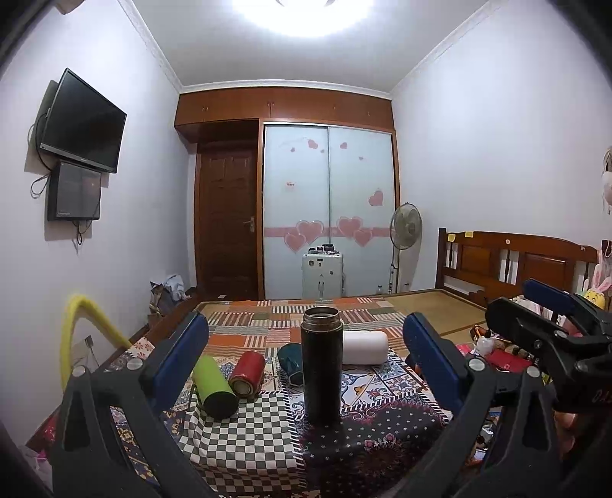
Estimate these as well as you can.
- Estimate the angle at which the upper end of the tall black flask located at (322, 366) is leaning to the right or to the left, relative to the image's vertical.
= Left by 1 degree.
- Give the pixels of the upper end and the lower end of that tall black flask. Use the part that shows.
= (321, 306) and (323, 426)
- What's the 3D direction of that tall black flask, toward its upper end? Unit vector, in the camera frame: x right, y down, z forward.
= (-0.04, -1.00, -0.04)
